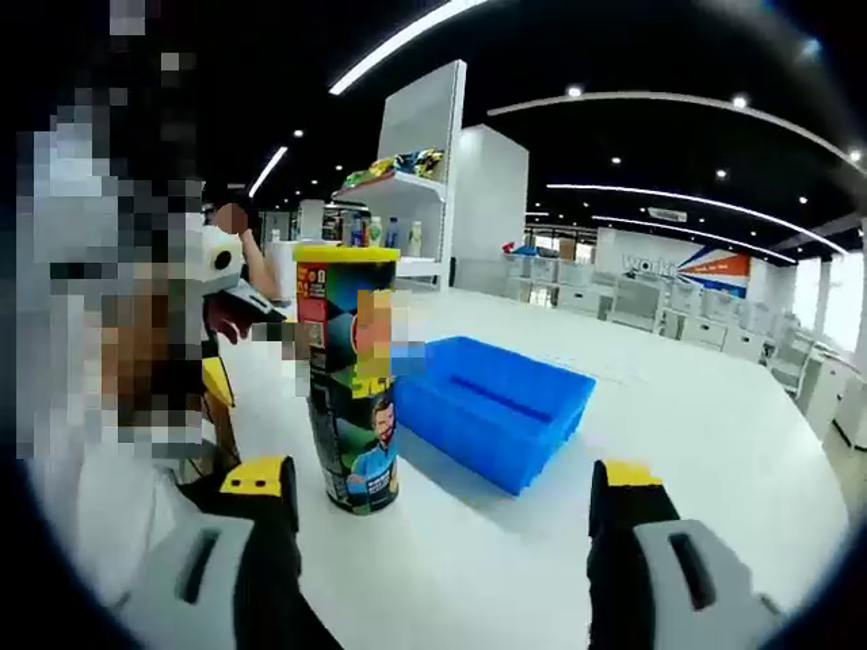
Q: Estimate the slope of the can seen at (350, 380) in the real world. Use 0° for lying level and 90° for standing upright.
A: 89 degrees
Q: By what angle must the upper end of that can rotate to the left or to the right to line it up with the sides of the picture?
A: turn it to the right by 3 degrees
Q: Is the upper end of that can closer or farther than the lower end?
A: closer
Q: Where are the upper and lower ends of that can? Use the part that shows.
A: (349, 245) and (366, 513)
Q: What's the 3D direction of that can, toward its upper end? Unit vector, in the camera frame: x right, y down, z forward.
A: x=0.06, y=-0.97, z=-0.24
